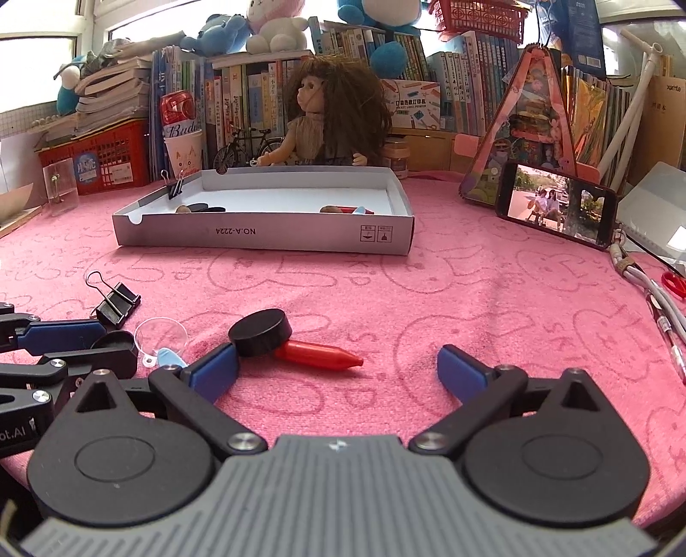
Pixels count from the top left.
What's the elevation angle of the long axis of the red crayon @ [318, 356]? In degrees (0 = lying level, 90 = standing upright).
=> 0°.
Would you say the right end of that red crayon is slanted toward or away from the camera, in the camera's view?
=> Toward.
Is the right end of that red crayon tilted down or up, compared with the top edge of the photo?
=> Down.
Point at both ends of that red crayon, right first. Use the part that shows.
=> [363, 362] and [274, 348]
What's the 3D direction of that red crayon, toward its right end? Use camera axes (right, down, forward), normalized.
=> (0.98, 0.11, -0.15)
